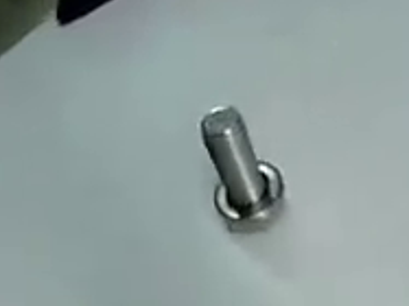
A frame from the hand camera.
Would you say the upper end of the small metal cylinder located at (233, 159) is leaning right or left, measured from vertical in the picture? Left
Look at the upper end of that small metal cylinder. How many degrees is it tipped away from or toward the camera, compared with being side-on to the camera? Toward by 43°
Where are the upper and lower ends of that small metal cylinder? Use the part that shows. (215, 109) and (253, 209)
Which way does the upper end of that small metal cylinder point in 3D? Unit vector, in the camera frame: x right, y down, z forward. (-0.33, -0.70, -0.64)
